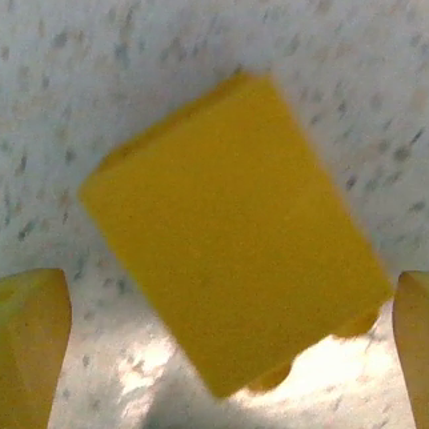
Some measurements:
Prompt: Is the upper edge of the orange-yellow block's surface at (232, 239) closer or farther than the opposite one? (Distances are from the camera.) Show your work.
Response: Normal (right, down, forward): [-0.04, 0.32, -0.95]
Result: closer

